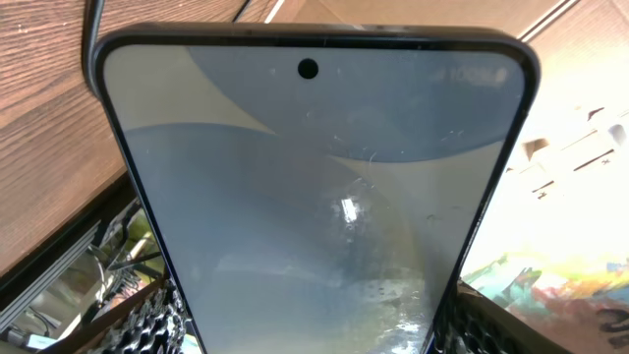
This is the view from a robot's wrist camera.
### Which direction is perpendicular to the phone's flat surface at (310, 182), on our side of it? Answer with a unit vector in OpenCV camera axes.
[-0.05, 0.52, -0.85]

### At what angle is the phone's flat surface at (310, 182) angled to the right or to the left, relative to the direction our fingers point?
To the left by 2°

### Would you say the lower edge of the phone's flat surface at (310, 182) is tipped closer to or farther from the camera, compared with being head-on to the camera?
Farther from the camera

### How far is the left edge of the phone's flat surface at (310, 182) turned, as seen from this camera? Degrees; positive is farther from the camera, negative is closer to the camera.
4

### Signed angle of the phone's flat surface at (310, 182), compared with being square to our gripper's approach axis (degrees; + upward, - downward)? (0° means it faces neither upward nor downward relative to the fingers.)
-5

